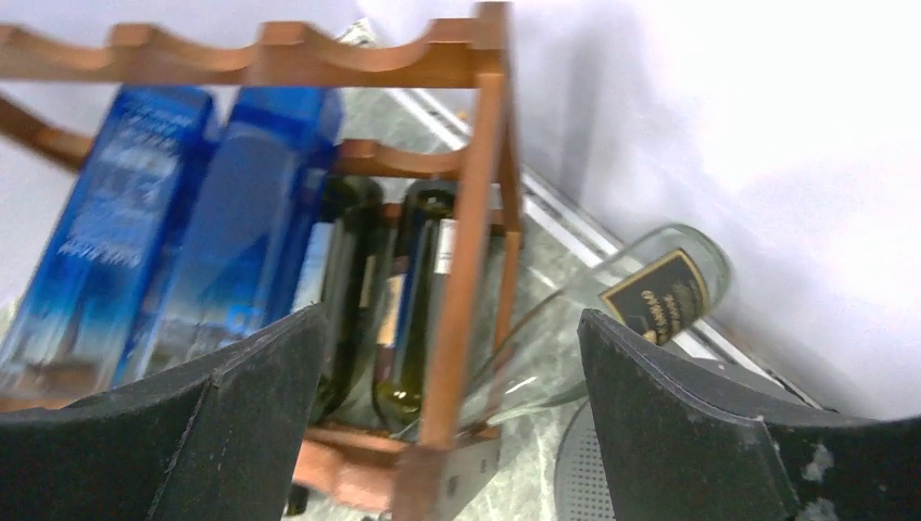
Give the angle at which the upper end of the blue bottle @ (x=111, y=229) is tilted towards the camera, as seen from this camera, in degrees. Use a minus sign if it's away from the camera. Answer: -13
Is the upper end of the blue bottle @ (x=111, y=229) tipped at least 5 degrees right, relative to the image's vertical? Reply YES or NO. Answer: YES
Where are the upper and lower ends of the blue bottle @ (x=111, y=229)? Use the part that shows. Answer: (x=166, y=73) and (x=50, y=399)
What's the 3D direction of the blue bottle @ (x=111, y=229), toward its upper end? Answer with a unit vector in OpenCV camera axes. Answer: (0.11, -0.95, 0.28)
